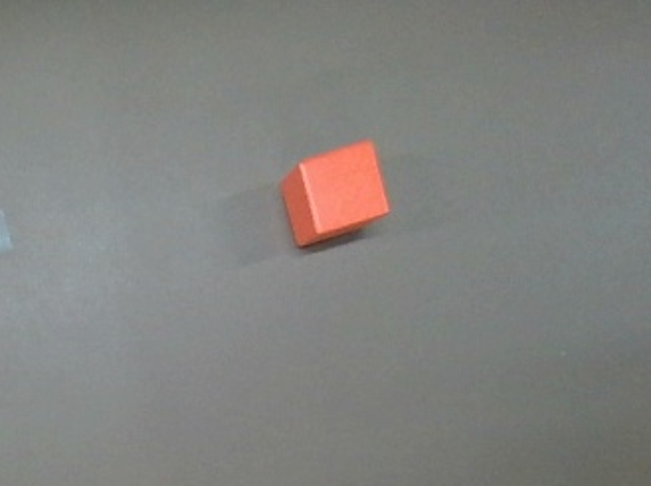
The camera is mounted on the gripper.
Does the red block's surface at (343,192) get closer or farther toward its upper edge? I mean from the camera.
farther
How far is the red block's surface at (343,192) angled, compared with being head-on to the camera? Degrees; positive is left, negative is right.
-16
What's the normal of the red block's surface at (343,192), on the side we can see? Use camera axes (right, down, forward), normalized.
(0.25, -0.14, -0.96)
